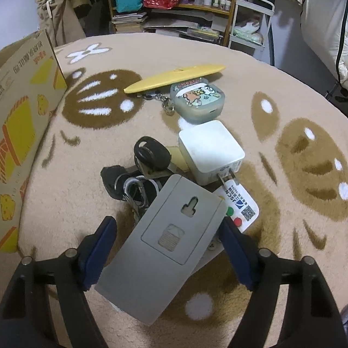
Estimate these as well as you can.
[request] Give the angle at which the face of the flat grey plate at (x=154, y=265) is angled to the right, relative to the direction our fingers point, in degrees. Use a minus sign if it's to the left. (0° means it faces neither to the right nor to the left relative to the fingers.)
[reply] -1
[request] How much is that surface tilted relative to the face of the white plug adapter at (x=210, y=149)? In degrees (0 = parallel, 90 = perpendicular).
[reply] 5 degrees
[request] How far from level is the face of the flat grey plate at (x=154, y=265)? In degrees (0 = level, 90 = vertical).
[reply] 7 degrees
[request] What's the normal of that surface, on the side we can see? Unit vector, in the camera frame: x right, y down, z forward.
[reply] (0.02, -0.49, -0.87)
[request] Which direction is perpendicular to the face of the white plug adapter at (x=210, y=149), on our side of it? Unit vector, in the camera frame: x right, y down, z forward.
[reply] (-0.07, -0.49, -0.87)
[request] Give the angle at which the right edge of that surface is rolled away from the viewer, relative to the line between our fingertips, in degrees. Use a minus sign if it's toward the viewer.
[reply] -6
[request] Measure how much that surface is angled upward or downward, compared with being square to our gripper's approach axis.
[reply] Up by 44 degrees
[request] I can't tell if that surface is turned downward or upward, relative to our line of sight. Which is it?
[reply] Up
